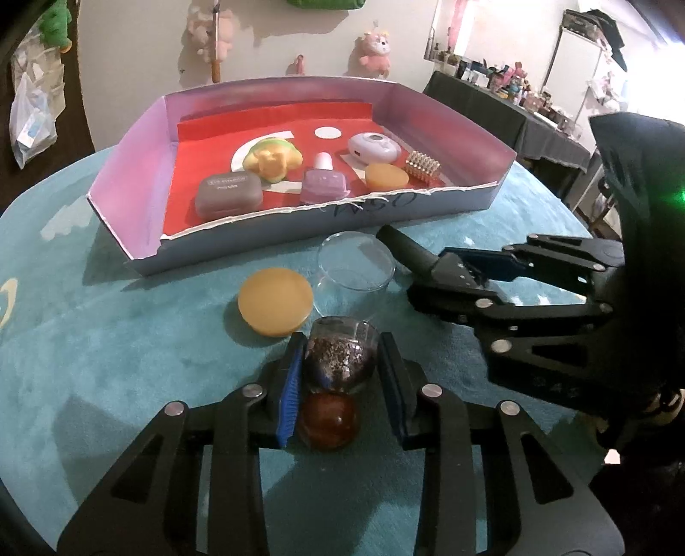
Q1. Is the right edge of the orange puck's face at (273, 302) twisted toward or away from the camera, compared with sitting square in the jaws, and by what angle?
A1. Away from the camera by 8°

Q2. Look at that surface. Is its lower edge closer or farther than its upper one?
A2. Closer

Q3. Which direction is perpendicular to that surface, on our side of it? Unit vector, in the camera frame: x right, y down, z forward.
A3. [0.17, -0.53, -0.83]

